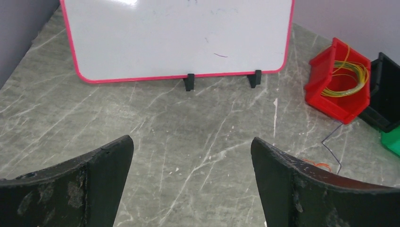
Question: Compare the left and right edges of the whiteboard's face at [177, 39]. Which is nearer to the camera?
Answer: The left edge

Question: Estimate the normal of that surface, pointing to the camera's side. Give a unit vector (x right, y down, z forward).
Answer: [0.27, 0.34, -0.90]

